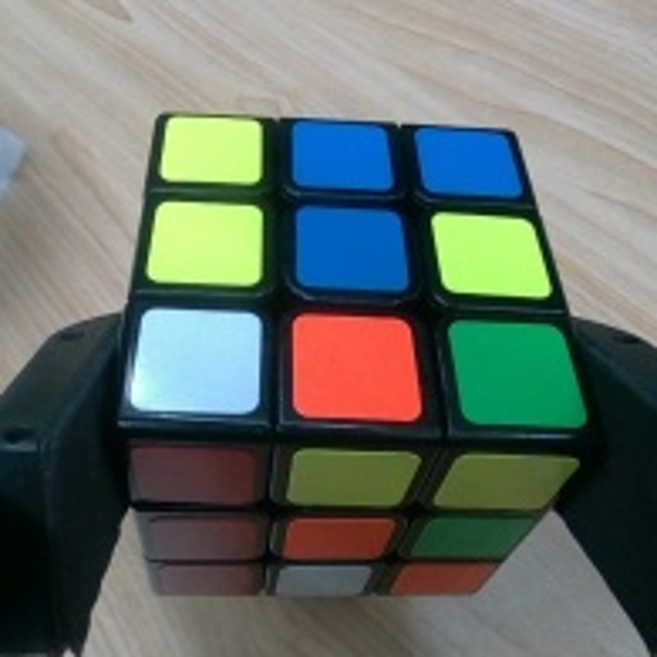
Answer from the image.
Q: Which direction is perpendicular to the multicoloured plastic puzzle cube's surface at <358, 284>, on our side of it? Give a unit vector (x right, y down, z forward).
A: x=0.14, y=-0.55, z=-0.82
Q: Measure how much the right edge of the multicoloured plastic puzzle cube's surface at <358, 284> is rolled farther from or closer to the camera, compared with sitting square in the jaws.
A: 3 degrees farther
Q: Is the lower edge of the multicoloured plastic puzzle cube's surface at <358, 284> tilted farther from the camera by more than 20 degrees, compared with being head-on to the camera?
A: No
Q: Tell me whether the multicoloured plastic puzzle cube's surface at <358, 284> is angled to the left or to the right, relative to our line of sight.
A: Right
